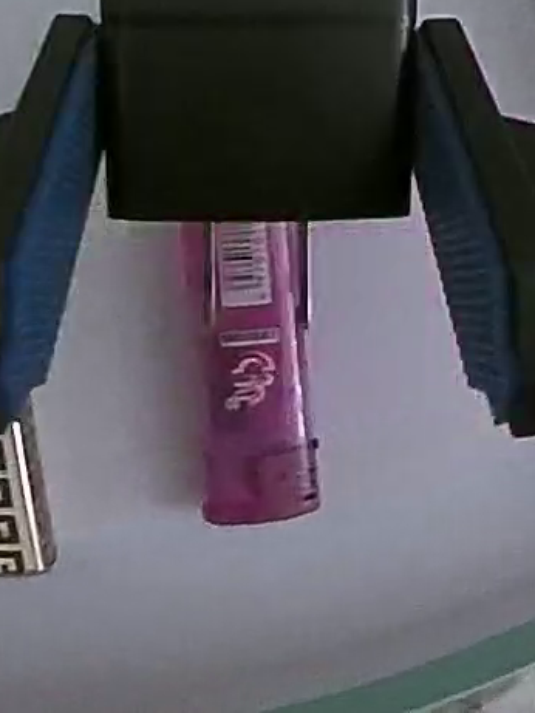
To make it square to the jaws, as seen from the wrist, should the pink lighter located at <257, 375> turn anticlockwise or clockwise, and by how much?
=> Turn it 1 deg clockwise.
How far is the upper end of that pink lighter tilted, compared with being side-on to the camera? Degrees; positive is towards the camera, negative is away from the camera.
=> 14
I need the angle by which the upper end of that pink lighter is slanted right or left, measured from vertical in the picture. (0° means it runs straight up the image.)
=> 1 deg left.
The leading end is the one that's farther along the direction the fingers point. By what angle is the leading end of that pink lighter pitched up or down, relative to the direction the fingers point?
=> 53 deg up.
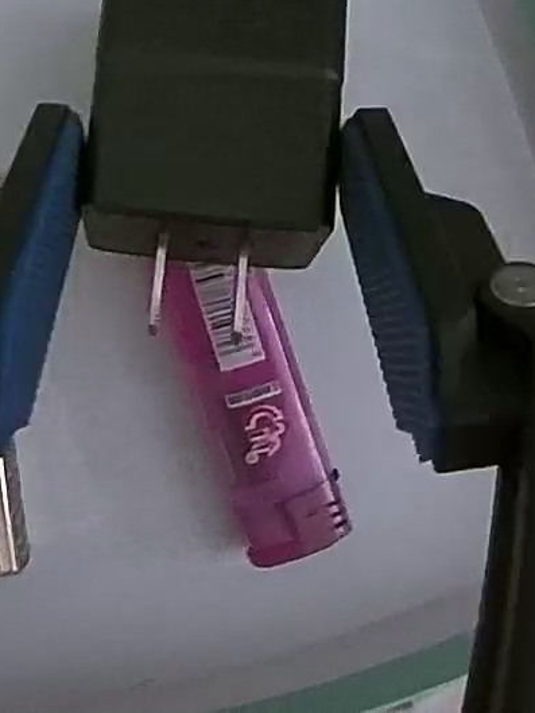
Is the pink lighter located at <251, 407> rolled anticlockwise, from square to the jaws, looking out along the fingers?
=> Yes.
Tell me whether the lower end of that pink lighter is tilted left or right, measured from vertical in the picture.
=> Right.
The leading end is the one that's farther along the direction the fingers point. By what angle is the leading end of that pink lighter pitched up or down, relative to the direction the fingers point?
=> 42 deg up.
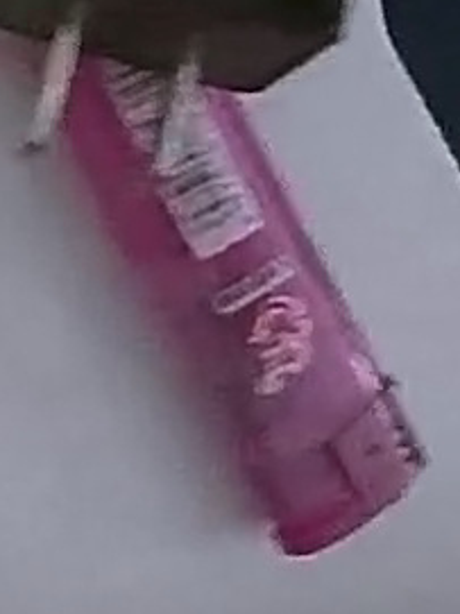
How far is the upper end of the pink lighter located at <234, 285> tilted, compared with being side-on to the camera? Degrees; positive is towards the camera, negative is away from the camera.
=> 17
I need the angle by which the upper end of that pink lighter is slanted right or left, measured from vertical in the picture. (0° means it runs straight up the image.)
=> 31 deg left.
